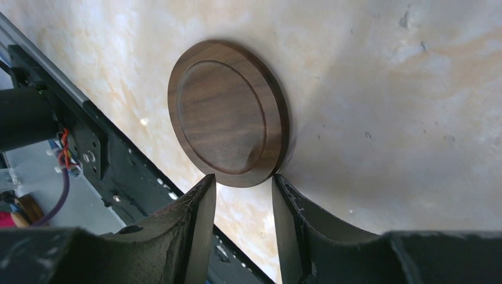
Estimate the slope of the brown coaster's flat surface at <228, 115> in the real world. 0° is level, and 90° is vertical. 1 deg
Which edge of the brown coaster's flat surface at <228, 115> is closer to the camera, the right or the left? right
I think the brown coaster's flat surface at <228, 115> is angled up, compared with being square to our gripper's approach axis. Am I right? yep
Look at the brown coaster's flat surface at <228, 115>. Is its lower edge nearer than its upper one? nope
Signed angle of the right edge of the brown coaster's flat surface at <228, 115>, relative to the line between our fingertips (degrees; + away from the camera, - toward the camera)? -34
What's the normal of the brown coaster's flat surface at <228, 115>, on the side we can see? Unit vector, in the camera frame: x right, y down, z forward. (-0.56, 0.33, -0.76)
